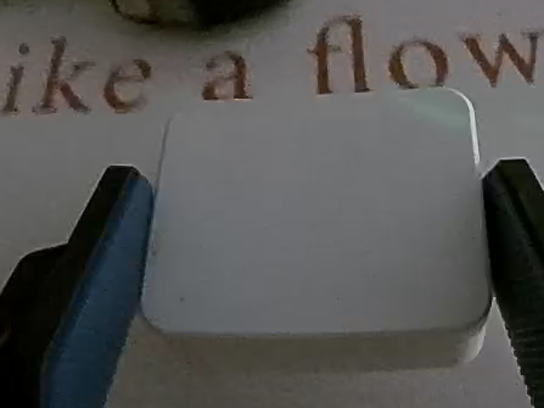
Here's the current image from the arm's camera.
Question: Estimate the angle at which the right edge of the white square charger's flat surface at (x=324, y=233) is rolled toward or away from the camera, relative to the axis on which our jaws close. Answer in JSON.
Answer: {"direction": "toward", "degrees": 9}

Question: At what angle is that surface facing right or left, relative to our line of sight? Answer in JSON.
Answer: {"direction": "left", "degrees": 9}

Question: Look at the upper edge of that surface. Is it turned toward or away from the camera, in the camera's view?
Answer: away

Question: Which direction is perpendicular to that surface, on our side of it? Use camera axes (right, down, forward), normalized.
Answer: [-0.19, -0.42, -0.89]

